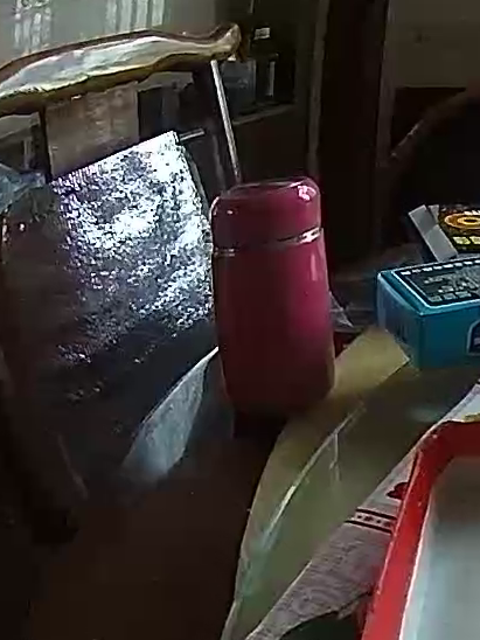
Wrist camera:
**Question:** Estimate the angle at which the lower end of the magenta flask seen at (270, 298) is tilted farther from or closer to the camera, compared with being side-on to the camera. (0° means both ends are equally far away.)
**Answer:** 13 deg farther

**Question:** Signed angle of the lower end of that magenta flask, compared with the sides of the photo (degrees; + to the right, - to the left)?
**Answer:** 6

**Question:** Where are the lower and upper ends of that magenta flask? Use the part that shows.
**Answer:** (285, 417) and (262, 180)

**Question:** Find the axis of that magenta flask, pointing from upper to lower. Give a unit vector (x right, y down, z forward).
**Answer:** [0.18, 0.95, 0.24]

